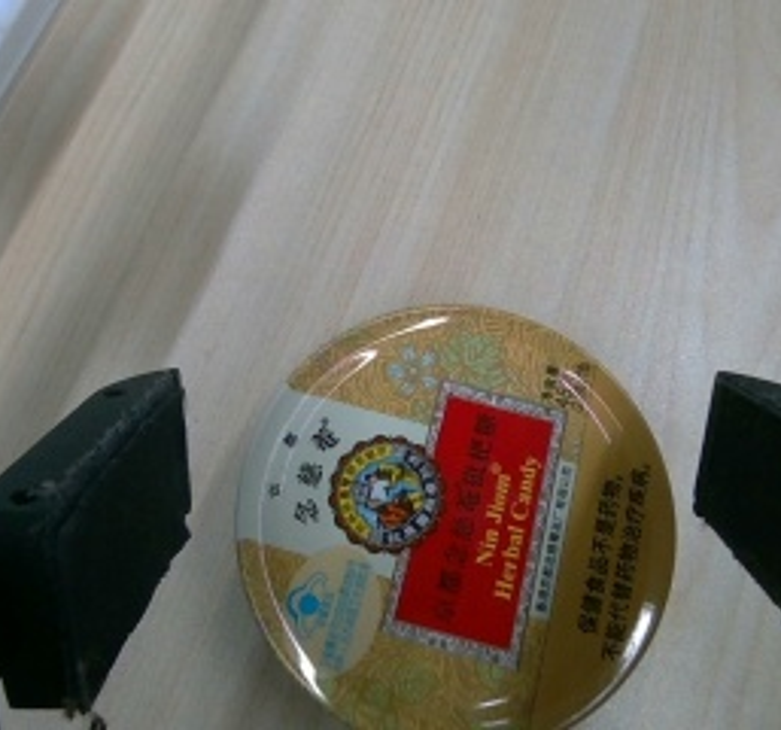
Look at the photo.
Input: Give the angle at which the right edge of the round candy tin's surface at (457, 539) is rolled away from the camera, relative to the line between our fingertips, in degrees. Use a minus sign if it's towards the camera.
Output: 2
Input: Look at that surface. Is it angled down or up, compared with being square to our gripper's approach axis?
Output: Up
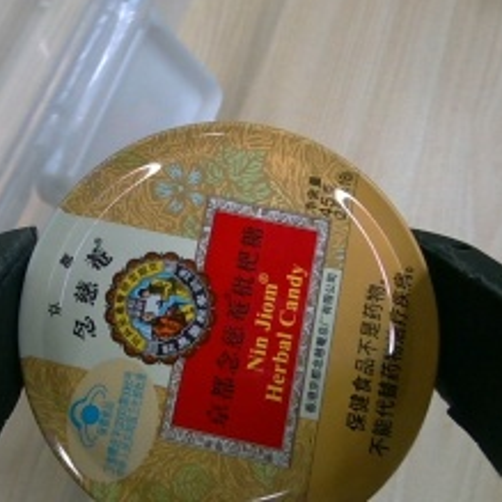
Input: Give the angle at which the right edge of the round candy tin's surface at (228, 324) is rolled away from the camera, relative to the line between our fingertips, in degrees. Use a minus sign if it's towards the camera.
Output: -3
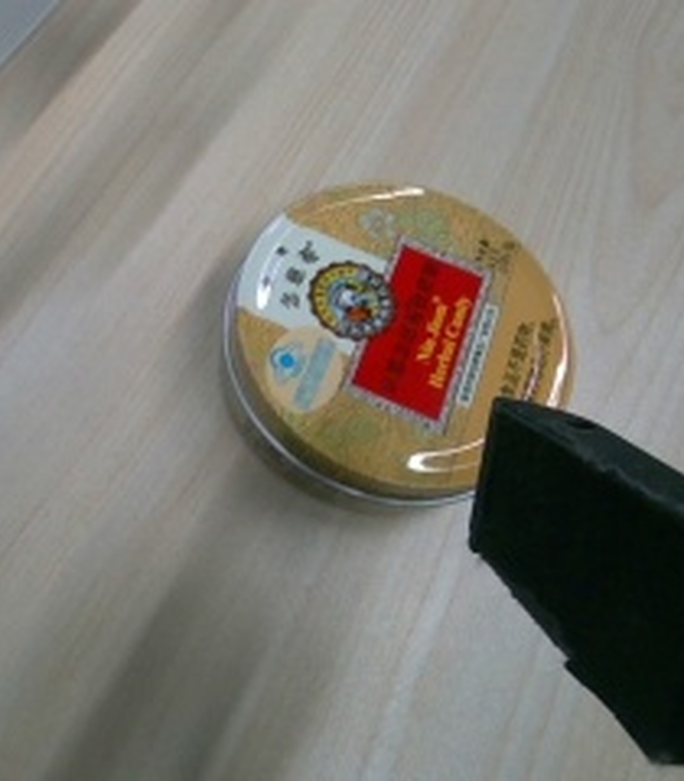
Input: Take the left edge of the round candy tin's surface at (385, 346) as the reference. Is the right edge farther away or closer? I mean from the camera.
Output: Farther away
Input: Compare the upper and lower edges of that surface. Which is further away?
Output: The upper edge
